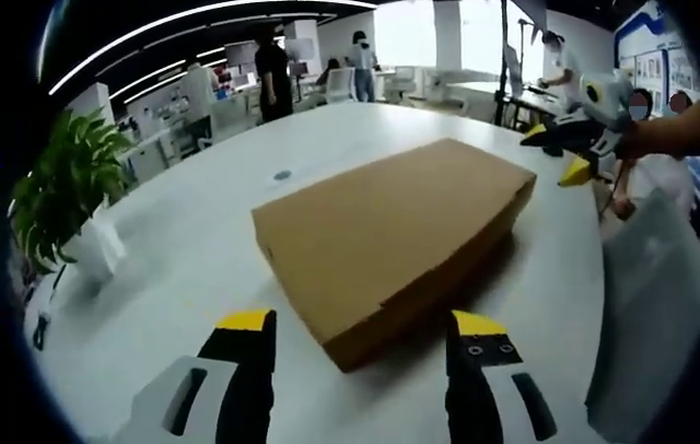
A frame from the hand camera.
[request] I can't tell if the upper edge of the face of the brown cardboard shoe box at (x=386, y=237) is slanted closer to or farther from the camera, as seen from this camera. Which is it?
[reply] Farther
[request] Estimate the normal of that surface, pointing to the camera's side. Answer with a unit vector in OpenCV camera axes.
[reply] x=-0.12, y=-0.77, z=-0.63
